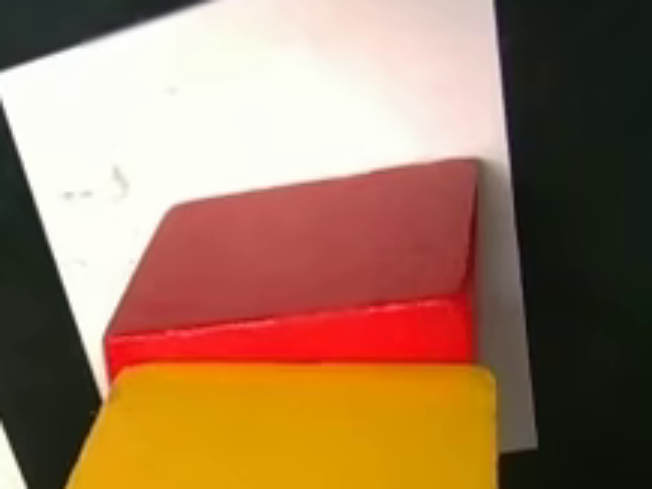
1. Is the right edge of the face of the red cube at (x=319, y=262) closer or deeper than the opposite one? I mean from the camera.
Closer.
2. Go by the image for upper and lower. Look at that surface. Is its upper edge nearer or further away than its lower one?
Further away.
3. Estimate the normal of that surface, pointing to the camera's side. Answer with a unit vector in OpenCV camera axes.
[-0.12, -0.92, -0.36]
